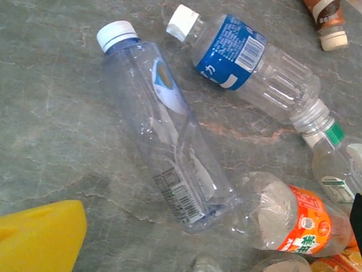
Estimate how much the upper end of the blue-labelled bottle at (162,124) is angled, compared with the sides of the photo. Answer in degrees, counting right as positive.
-25
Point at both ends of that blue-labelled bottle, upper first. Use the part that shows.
(114,21) and (209,226)
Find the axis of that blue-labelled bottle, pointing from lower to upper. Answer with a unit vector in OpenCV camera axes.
x=-0.42, y=-0.90, z=0.03
